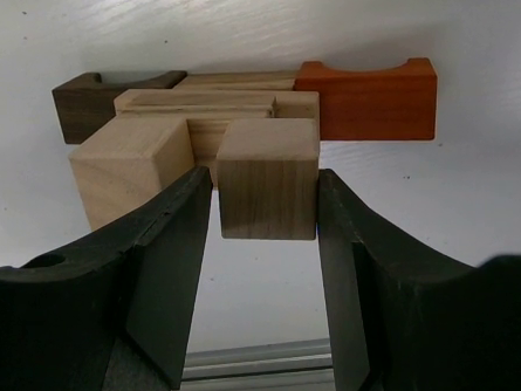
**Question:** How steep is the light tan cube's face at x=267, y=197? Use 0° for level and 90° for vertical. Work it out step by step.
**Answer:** Normal (right, down, forward): [-0.07, 0.57, -0.81]
Up: [-0.21, 0.52, -0.83]
Result: 8°

